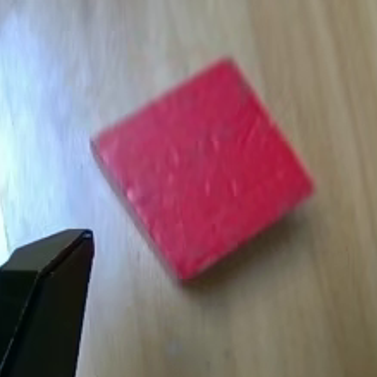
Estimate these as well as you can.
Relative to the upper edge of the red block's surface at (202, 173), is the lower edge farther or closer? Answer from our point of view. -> closer
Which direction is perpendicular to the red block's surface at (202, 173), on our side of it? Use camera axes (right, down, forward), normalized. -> x=0.07, y=-0.17, z=-0.98
